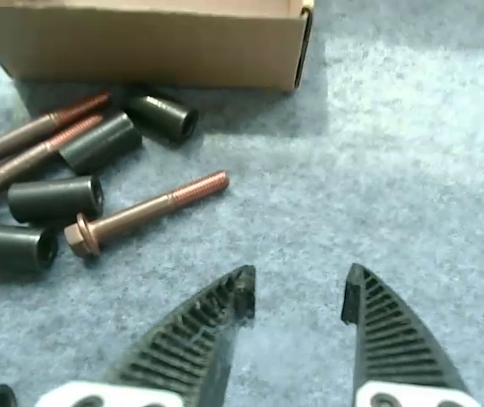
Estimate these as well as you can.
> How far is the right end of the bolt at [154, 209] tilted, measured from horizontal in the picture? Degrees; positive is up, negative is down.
23
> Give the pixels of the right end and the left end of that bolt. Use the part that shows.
[228, 177] and [69, 245]
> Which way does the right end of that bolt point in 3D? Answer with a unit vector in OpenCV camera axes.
(0.88, -0.41, 0.24)
